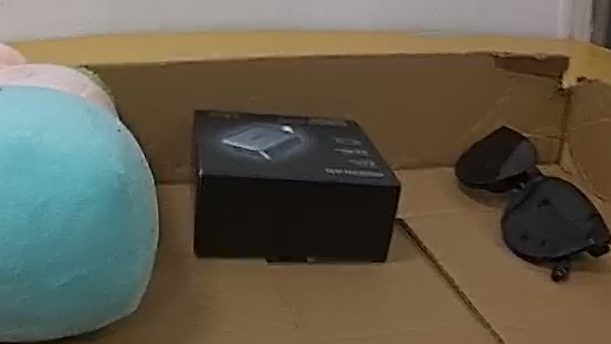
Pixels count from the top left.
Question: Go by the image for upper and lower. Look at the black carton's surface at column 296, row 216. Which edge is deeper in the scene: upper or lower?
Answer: Lower

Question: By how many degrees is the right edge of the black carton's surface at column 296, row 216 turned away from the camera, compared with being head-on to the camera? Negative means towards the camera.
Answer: 8

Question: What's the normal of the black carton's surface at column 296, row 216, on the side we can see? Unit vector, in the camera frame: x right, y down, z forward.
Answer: [0.14, 0.35, -0.92]

